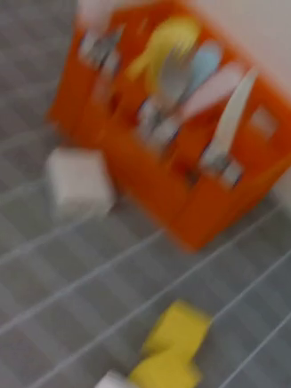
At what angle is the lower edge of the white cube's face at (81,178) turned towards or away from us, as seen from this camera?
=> 38 deg towards us.
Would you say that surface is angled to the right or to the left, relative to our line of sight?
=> To the right.
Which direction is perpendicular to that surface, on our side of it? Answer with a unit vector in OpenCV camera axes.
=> x=0.30, y=-0.58, z=-0.76
